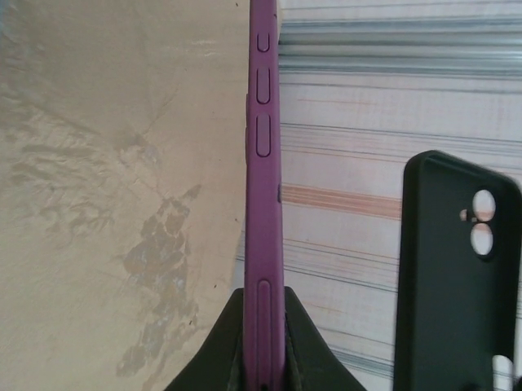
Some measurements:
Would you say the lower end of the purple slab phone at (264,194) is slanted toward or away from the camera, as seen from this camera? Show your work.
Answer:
Ends: lower (265,390); upper (264,0)
Axis, upper to lower (right, down, forward): (0.00, 0.97, -0.25)
Result: Toward.
